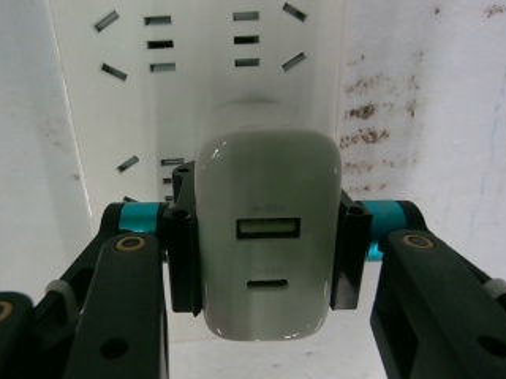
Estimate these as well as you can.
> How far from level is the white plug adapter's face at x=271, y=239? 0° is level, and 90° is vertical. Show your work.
Normal (right, down, forward): [0.13, 0.31, -0.94]
Up: [0.17, 0.36, -0.92]
Result: 4°
